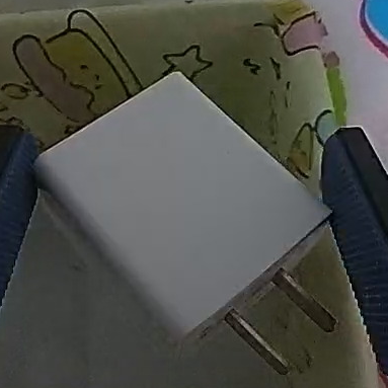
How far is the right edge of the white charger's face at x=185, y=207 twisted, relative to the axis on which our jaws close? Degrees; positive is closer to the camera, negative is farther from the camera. -2
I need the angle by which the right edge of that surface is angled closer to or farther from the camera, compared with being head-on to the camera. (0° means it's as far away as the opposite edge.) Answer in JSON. {"direction": "farther", "degrees": 3}
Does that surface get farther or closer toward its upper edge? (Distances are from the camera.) Farther
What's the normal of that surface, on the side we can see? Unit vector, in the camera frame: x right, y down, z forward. (0.07, -0.44, -0.90)
